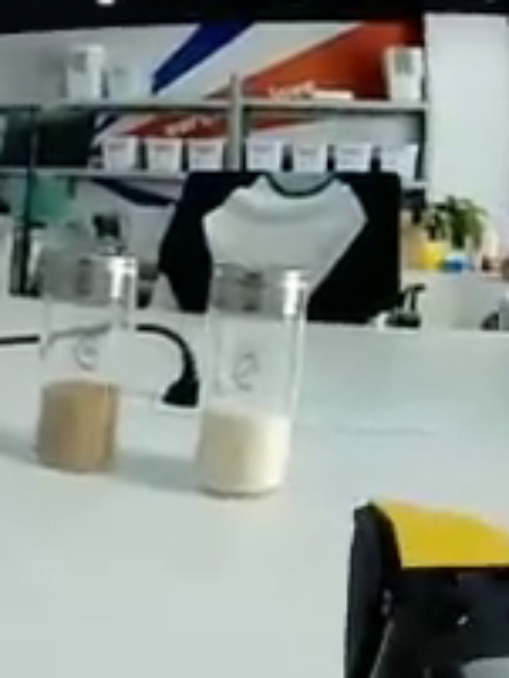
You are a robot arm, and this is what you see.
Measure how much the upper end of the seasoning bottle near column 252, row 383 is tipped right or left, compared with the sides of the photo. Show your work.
Ends: upper column 259, row 269; lower column 239, row 496
Result: Right by 5°

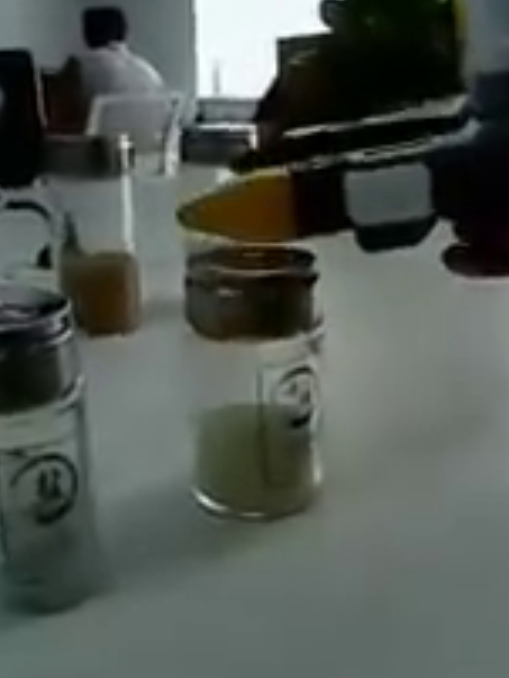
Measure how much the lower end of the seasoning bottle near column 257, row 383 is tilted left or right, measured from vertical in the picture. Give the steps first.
Ends: lower column 261, row 517; upper column 252, row 249
Result: Right by 2°

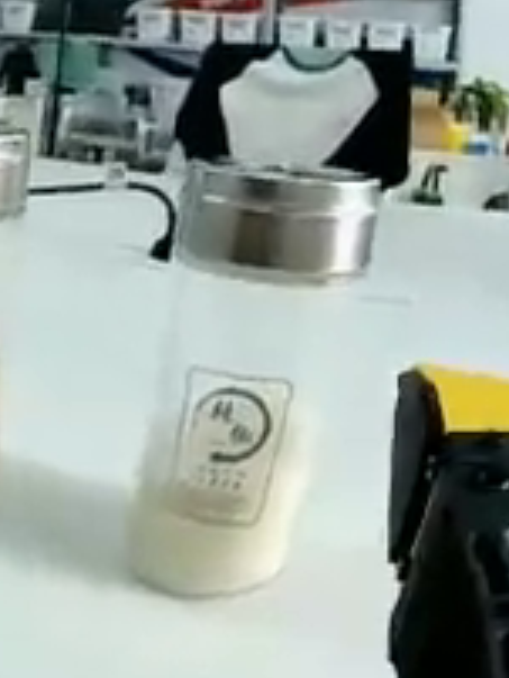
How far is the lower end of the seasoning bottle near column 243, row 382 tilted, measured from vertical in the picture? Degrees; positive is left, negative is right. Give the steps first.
Ends: lower column 181, row 594; upper column 284, row 164
Result: 14

